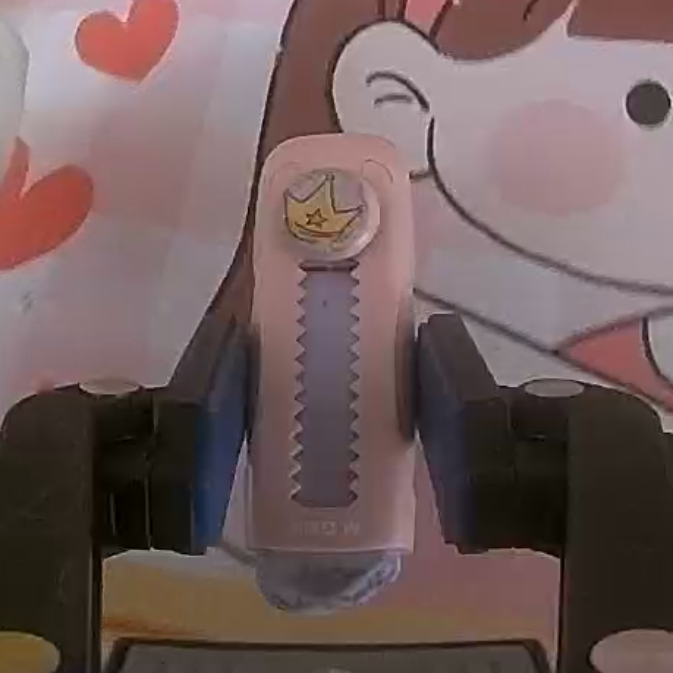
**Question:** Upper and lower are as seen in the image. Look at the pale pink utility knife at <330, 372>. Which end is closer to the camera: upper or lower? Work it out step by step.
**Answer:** Ends: lower <328, 609>; upper <333, 134>
Axis, upper to lower (right, down, forward): (-0.01, 0.94, -0.33)
Result: the lower end

